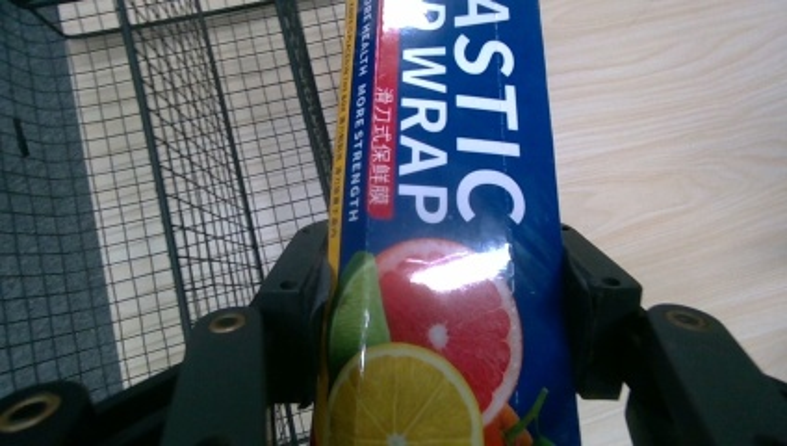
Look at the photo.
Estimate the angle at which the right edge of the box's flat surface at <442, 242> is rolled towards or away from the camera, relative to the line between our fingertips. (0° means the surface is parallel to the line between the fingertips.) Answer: 6° away from the camera
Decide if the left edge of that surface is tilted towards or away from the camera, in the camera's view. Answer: Towards the camera
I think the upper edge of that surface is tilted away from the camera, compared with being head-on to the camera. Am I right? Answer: Yes
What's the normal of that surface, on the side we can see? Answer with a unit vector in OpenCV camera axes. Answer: [0.10, -0.30, -0.95]
